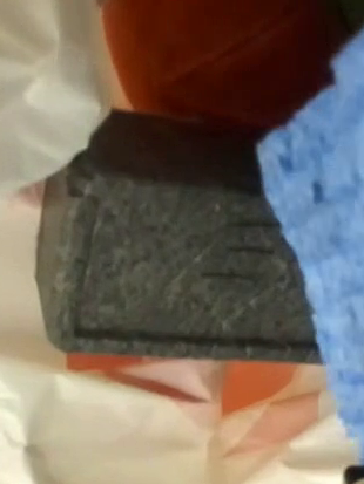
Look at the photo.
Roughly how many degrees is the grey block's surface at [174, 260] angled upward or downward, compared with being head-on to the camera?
27 degrees down

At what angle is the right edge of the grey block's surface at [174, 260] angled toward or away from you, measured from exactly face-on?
10 degrees away

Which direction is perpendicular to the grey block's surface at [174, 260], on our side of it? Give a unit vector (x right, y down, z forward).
x=0.16, y=0.43, z=-0.89

